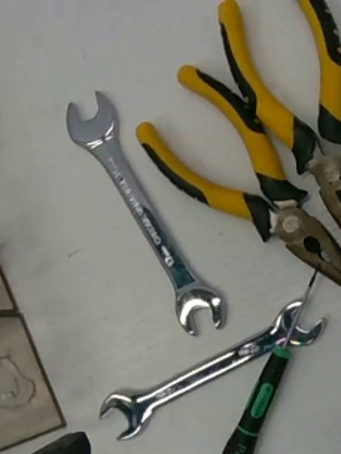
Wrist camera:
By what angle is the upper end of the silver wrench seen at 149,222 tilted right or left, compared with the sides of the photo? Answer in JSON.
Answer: {"direction": "left", "degrees": 29}
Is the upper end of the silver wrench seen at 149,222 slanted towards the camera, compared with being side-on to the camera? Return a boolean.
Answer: False
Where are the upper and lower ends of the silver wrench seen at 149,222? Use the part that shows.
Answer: 80,98 and 211,332
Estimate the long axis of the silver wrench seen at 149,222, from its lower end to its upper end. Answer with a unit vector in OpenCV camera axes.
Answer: x=-0.46, y=-0.83, z=0.32
